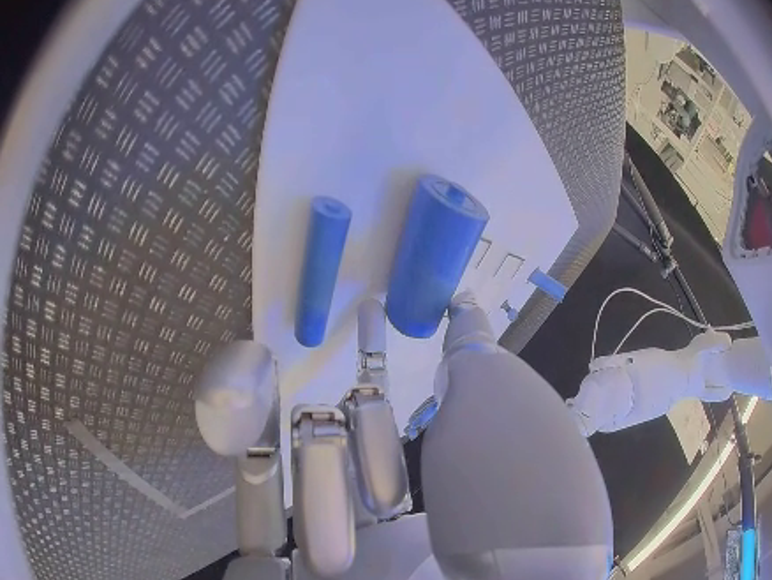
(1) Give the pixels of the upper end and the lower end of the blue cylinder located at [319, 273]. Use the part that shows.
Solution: [335, 200] and [307, 346]
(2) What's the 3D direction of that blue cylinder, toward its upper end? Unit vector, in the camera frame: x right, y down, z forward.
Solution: x=0.36, y=-0.77, z=-0.52
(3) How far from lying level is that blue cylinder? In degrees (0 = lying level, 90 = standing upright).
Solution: 2°.
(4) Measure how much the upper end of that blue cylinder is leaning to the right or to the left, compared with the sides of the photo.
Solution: 11° right.
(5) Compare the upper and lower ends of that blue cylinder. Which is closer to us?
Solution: Upper.
